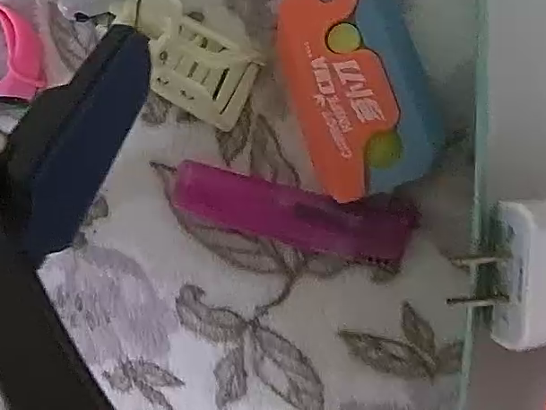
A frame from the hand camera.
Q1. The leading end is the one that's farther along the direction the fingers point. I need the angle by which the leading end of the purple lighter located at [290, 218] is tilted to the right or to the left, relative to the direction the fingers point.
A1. 73 deg left.

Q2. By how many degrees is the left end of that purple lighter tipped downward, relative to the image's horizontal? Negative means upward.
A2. -15

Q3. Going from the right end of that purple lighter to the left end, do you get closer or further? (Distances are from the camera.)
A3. Further.

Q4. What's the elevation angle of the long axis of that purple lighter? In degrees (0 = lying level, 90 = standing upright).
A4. 0 deg.

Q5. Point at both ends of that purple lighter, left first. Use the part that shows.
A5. [169, 181] and [414, 244]

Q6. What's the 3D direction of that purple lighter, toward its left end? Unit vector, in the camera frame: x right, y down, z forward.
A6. (-0.92, -0.25, 0.31)

